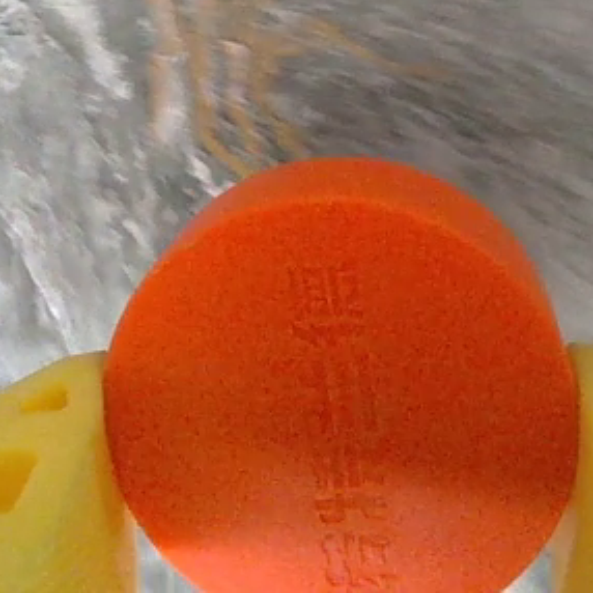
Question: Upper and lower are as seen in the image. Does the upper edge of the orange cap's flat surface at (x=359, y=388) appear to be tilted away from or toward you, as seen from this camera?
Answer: toward me

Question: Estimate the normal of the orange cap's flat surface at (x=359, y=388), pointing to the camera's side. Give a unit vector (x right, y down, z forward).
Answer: (-0.14, 0.34, -0.93)

